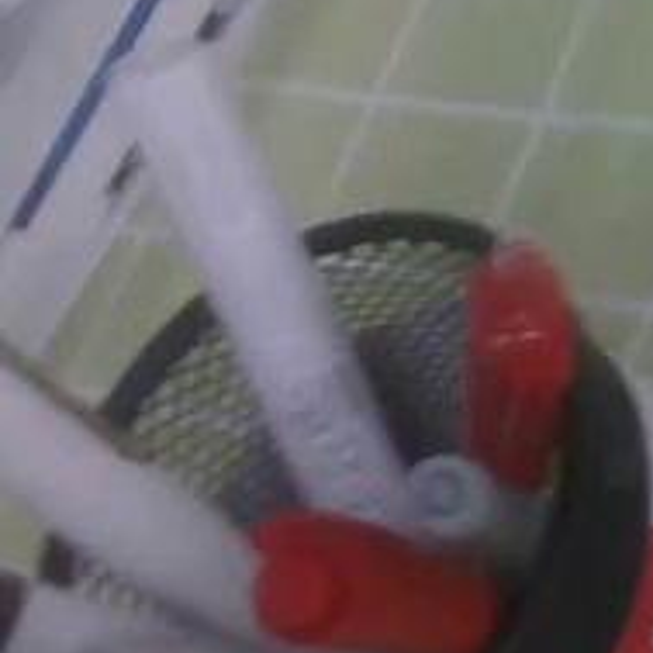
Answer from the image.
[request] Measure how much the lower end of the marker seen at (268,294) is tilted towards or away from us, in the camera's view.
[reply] Away from us by 24 deg.
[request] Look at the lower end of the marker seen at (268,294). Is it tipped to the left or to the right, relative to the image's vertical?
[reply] To the right.
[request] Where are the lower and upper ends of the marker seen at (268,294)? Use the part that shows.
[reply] (378,534) and (154,49)
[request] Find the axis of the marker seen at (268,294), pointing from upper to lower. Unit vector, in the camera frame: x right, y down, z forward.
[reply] x=0.36, y=0.83, z=0.43
